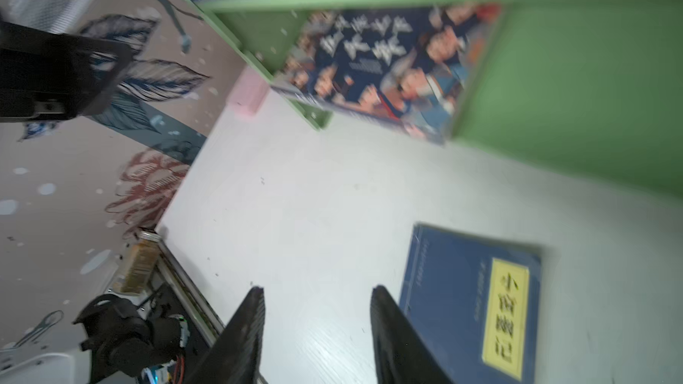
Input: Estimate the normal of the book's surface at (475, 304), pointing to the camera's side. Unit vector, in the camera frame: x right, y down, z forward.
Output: [-0.47, -0.28, -0.84]
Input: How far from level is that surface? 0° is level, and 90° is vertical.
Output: 4 deg
